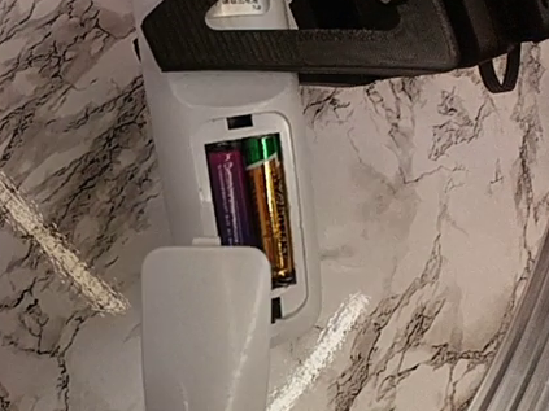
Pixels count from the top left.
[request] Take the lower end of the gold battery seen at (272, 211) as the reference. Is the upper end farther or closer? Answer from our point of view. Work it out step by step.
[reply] Ends: upper (259, 137); lower (284, 285)
Axis, lower to upper (right, down, forward): x=-0.17, y=-0.97, z=-0.18
Result: Closer
